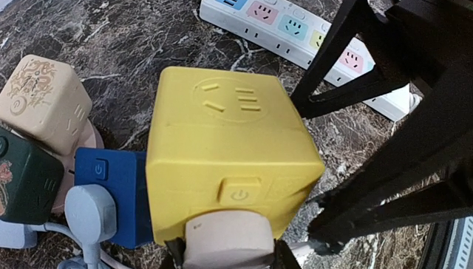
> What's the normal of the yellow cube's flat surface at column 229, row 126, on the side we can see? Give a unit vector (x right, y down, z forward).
(0.19, -0.73, -0.66)
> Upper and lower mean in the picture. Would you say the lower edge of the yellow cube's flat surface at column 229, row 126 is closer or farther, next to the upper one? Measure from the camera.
Closer
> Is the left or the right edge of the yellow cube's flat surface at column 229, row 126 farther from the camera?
Right
